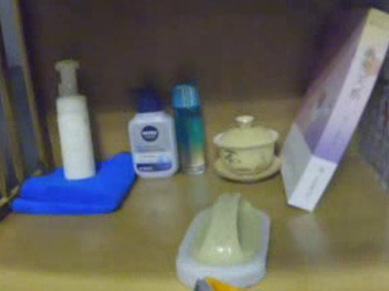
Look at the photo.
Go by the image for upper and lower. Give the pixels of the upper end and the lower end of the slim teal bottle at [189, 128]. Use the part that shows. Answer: [183, 82] and [195, 174]
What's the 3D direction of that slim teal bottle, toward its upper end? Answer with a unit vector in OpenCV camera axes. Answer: x=-0.10, y=-0.93, z=-0.34
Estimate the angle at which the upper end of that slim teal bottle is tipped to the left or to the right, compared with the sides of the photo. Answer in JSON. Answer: {"direction": "left", "degrees": 7}
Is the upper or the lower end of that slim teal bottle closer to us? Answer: Upper
